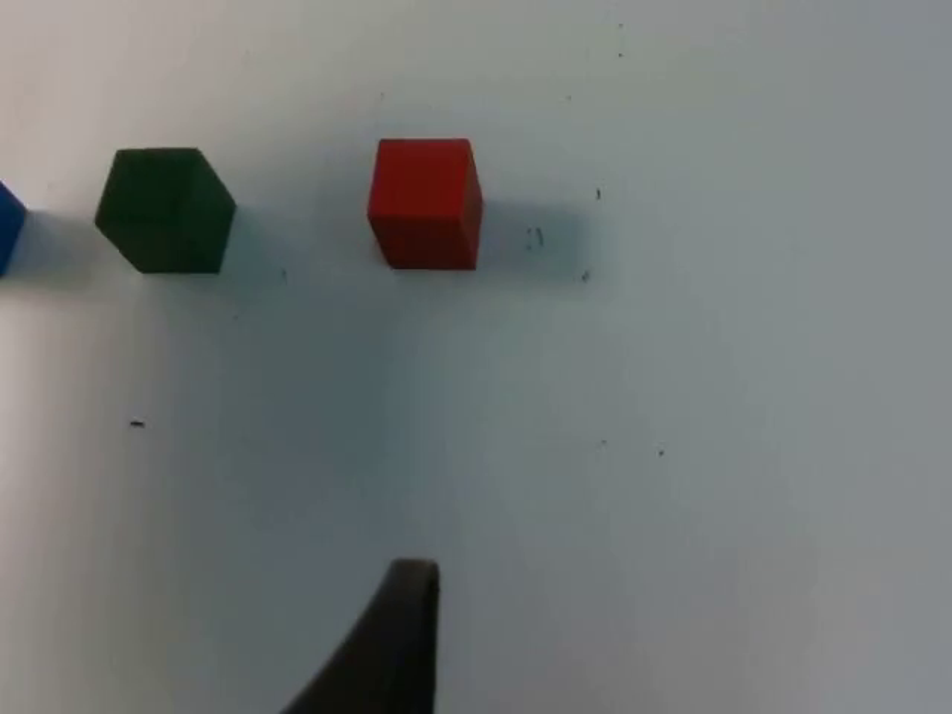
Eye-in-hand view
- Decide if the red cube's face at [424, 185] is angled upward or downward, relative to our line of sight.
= up
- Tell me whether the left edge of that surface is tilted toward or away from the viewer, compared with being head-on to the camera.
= away
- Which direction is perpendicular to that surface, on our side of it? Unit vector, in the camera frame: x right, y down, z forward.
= (-0.14, -0.44, -0.88)
